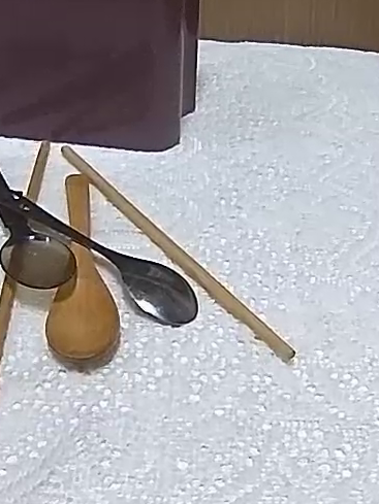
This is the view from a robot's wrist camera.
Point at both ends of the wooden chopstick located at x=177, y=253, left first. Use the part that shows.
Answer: x=61, y=147 and x=293, y=358
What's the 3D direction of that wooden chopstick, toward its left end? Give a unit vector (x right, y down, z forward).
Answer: x=-0.57, y=-0.50, z=0.65
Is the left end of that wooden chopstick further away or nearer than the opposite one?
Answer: Further away.
